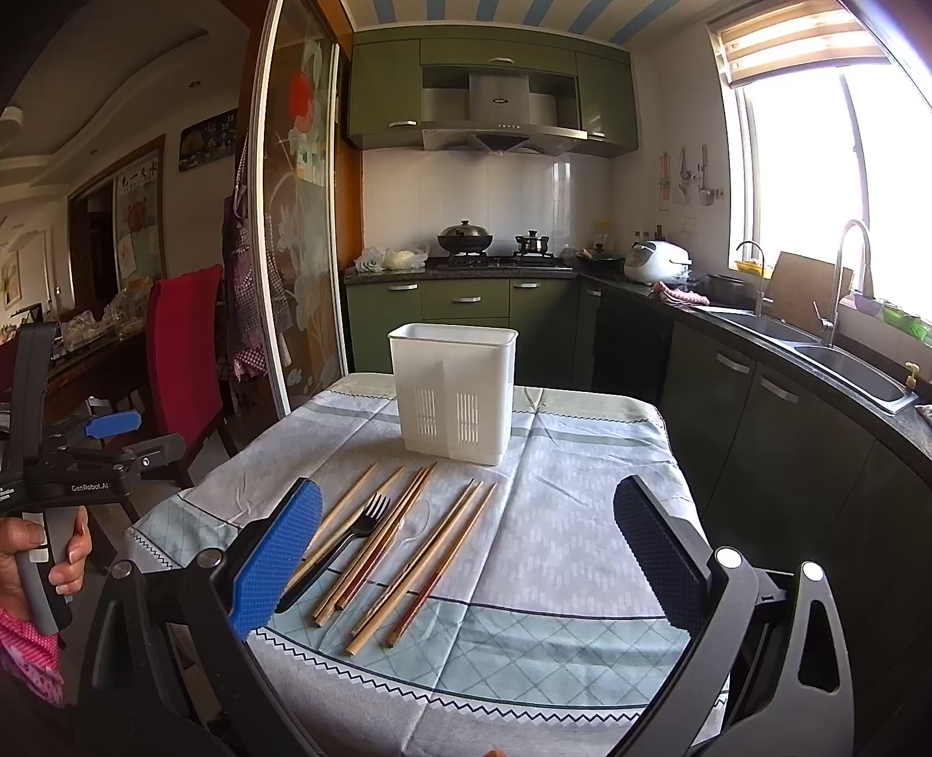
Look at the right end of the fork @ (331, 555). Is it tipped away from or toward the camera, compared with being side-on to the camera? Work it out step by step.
Ends: right (389, 498); left (274, 611)
Axis, left to right (right, down, forward): (0.43, -0.36, 0.82)
Result: away
